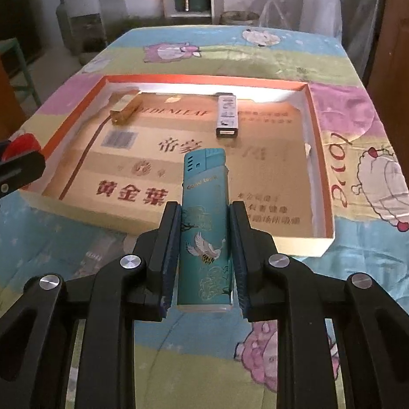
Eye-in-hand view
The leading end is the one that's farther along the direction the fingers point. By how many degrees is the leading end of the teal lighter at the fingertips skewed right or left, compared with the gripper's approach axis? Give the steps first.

Ends: upper <205, 147>; lower <204, 306>
Axis, lower to upper (right, down, forward): [0.00, -0.86, 0.51]
Fingers: [0.01, -0.48, 0.88]
Result: 0 degrees

